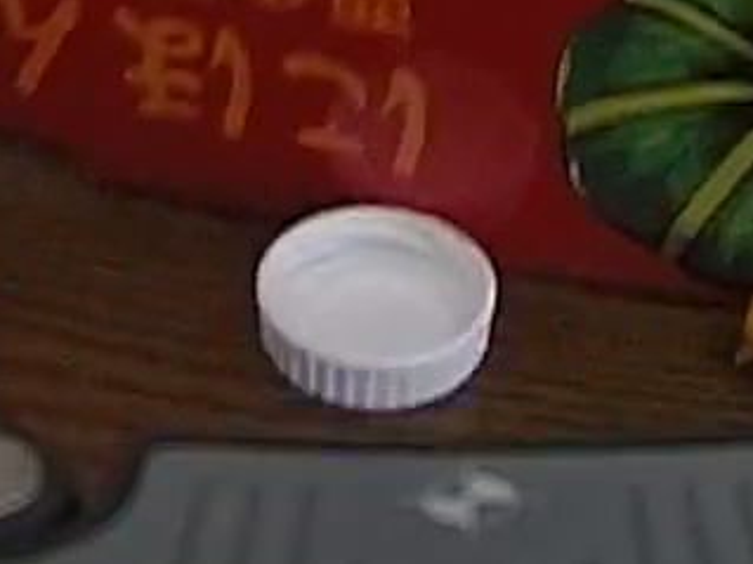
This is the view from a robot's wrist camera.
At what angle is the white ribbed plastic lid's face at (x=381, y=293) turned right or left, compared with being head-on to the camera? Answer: Right by 4°
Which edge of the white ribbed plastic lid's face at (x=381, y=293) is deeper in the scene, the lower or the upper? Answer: Upper
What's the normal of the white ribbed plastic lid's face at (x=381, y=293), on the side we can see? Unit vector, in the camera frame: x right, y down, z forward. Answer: (0.05, -0.70, -0.71)
